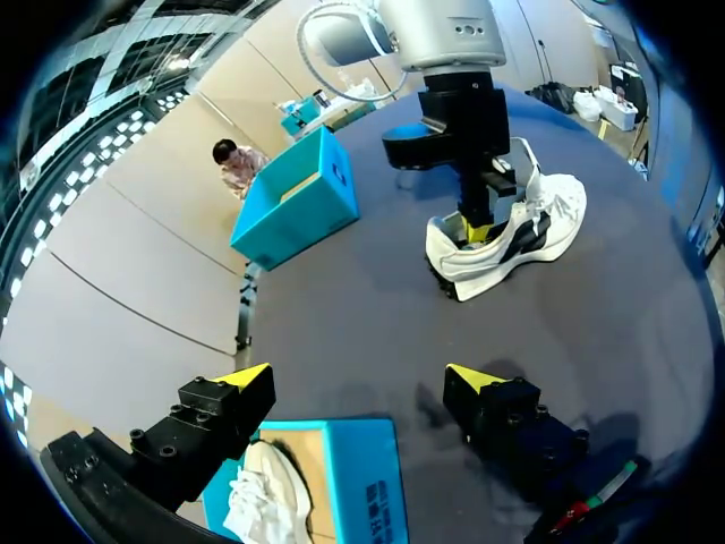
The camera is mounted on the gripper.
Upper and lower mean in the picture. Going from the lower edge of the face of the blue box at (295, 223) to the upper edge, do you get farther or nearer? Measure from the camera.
Nearer.
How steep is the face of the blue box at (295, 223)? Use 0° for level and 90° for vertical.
89 degrees.
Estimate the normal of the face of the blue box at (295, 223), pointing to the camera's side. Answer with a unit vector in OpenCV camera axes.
x=0.15, y=0.79, z=-0.59
